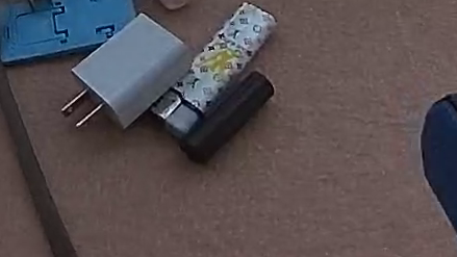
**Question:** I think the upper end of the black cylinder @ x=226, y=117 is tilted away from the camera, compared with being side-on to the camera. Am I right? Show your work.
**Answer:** Ends: upper x=264, y=76; lower x=188, y=157
Axis, lower to upper (right, down, forward): [0.63, -0.69, 0.35]
Result: yes

